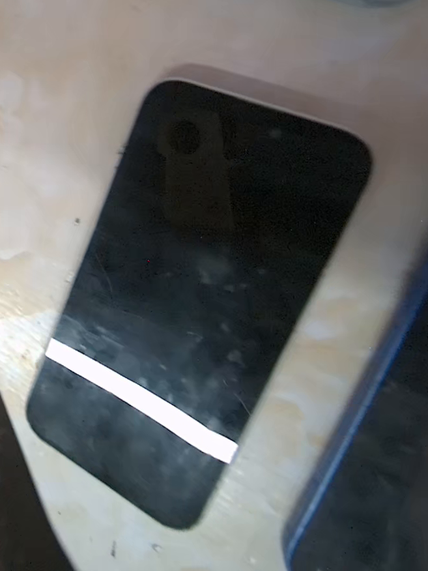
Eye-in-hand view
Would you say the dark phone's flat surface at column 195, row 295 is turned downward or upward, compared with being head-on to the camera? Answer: Down.
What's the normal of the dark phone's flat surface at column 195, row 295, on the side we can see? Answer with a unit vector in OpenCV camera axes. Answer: (0.04, 0.26, -0.97)
